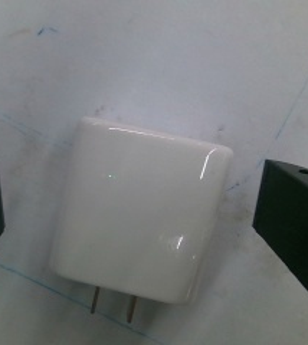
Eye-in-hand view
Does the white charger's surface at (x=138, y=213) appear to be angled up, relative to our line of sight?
no
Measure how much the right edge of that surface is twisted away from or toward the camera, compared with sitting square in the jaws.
toward the camera by 4 degrees
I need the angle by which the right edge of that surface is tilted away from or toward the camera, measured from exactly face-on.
away from the camera by 3 degrees
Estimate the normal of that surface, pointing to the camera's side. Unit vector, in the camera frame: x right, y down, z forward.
x=0.10, y=0.10, z=-0.99
